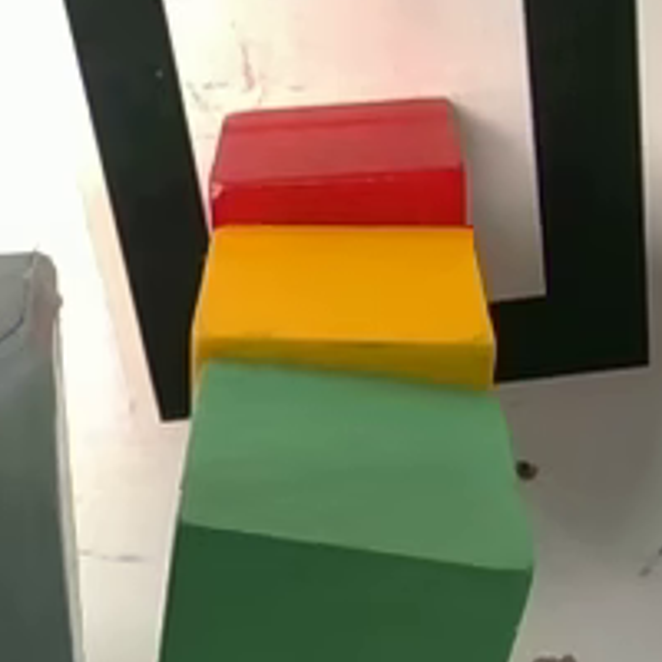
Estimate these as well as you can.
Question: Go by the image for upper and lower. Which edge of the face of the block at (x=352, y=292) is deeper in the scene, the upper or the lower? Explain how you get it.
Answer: Normal (right, down, forward): [0.02, -0.86, -0.51]
Result: The upper edge.

